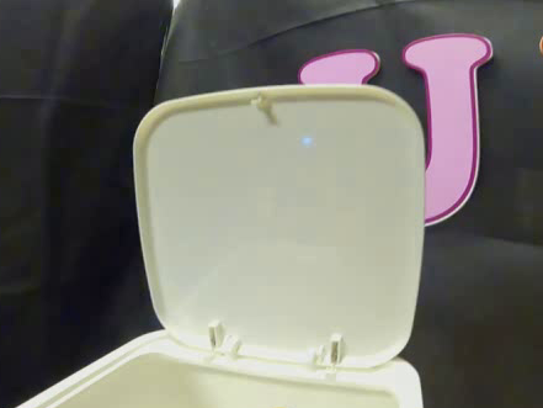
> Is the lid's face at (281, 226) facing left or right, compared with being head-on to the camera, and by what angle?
left by 17 deg
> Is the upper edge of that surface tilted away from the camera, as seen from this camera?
no
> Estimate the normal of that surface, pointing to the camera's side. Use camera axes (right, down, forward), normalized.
[-0.31, 0.16, -0.94]
